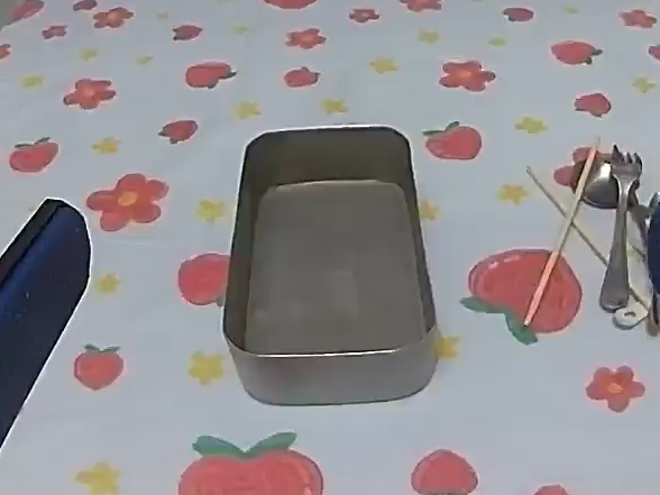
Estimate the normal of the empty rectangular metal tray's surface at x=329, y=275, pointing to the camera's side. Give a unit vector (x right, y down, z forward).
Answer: (-0.07, -0.68, -0.73)
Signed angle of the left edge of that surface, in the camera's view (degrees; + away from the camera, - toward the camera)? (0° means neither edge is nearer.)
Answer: 5
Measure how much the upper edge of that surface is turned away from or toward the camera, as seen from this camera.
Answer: 41° away from the camera
